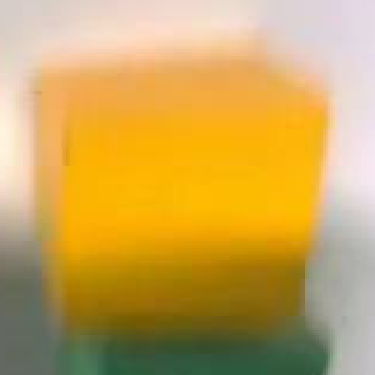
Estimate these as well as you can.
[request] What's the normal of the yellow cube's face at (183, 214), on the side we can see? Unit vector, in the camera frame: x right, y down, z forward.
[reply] [0.26, 0.30, -0.92]
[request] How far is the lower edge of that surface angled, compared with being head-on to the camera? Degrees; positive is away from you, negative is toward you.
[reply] 20
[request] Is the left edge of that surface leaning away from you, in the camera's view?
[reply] No.
